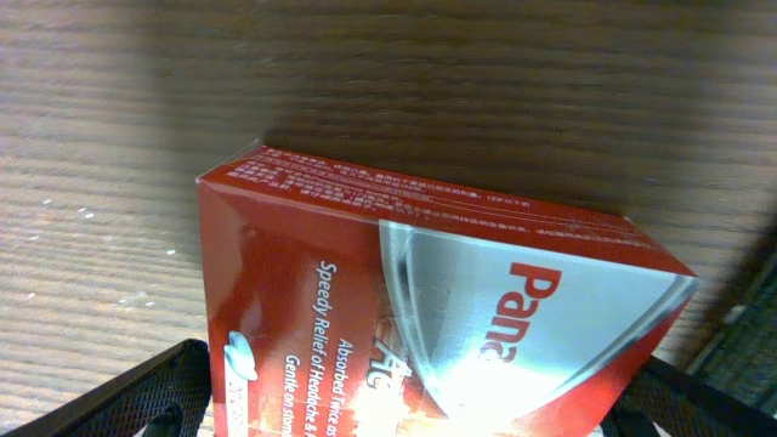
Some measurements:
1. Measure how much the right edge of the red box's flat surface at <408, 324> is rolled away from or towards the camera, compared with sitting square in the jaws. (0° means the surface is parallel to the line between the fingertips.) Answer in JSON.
{"direction": "towards", "degrees": 4}
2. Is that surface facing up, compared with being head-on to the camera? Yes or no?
No.
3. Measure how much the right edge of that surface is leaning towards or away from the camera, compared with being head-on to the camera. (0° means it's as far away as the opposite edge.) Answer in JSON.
{"direction": "towards", "degrees": 3}
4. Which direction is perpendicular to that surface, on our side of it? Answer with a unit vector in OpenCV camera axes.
(-0.09, 0.40, -0.91)
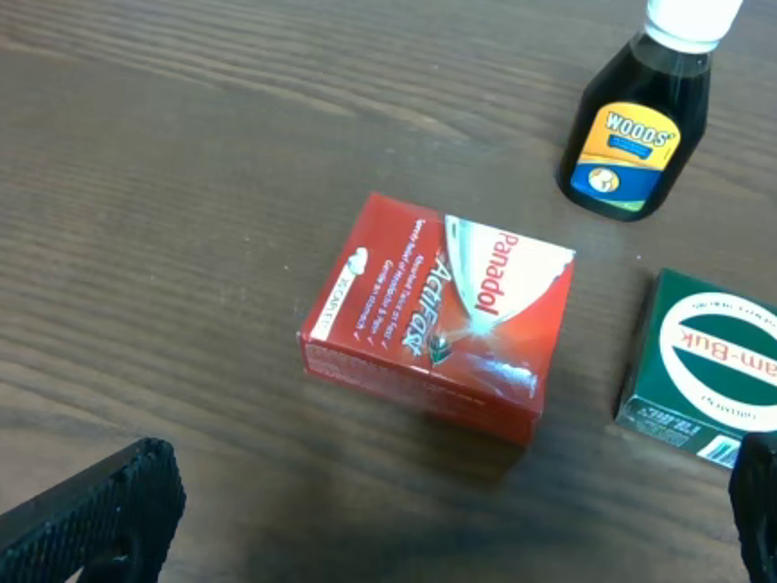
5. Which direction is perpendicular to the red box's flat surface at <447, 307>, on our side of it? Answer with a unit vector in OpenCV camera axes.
(0.01, -0.51, -0.86)
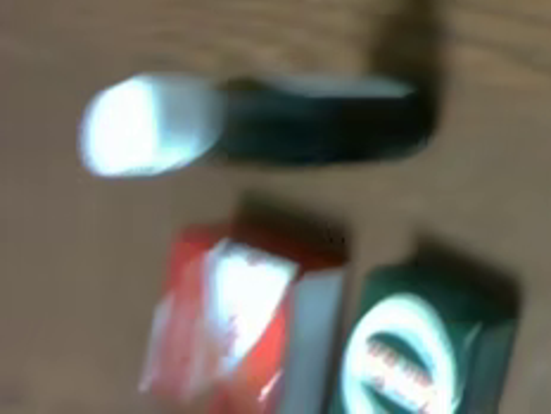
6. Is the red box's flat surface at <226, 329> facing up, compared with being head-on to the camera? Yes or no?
No.
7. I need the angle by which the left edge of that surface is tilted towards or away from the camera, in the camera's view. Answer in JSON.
{"direction": "away", "degrees": 57}
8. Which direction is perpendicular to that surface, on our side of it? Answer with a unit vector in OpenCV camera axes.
(-0.81, 0.08, -0.58)
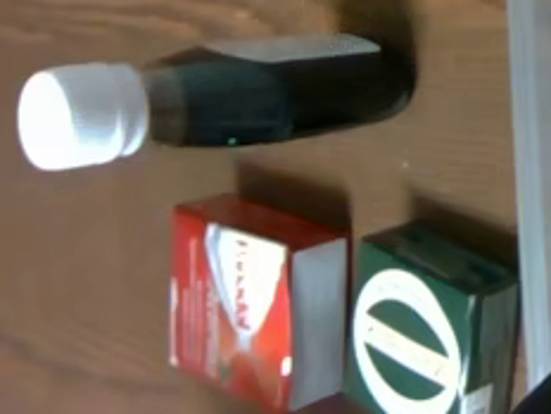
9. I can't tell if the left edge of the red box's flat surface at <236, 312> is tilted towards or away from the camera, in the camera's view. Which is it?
Away.
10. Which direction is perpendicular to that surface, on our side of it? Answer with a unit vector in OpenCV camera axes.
(-0.83, 0.22, -0.51)
